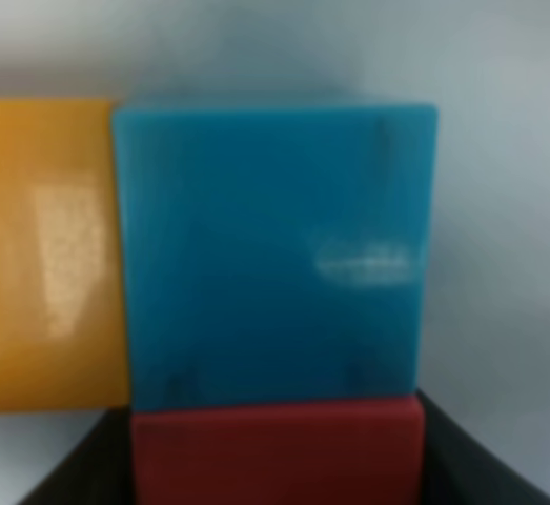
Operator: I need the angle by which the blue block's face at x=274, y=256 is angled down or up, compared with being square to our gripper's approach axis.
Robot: up by 9°
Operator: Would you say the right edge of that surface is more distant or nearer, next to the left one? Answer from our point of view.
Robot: more distant
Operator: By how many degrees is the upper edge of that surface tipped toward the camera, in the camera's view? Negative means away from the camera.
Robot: 14
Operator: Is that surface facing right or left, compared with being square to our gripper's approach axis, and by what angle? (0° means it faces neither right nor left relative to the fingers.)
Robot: right by 3°
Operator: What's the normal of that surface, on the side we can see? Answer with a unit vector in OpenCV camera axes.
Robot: x=0.14, y=0.24, z=-0.96
